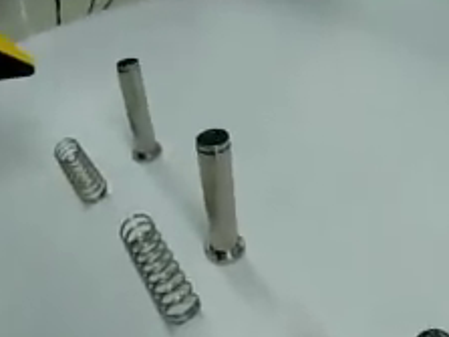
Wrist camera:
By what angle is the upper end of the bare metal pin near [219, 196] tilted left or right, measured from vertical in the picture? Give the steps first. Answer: Ends: upper [211, 129]; lower [227, 263]
Result: 7 degrees left.
